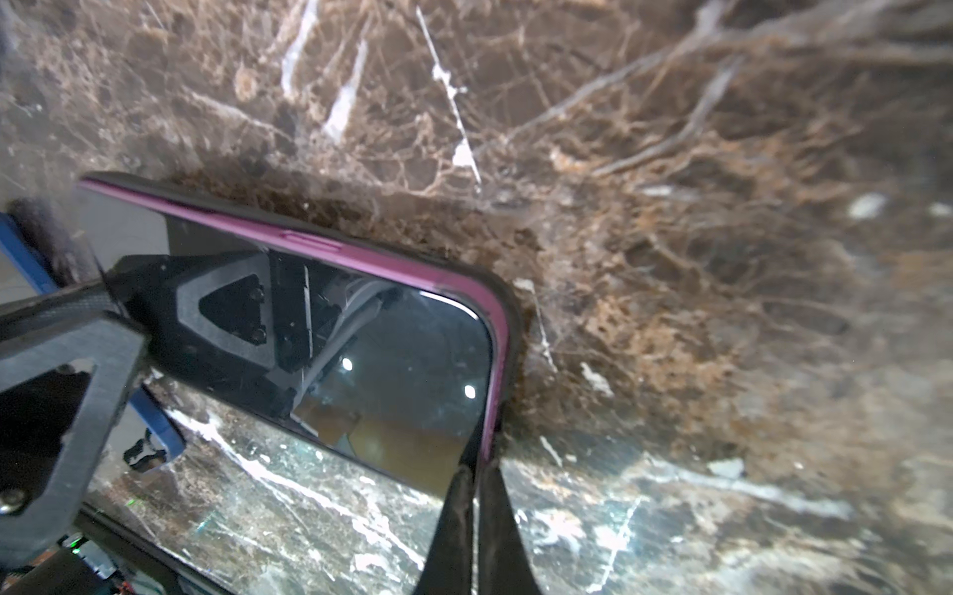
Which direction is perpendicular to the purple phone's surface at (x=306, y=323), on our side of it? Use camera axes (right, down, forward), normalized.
[-0.31, 0.40, -0.86]

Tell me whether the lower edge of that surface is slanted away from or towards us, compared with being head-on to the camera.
Away.

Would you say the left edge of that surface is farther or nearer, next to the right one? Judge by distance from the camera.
Farther.

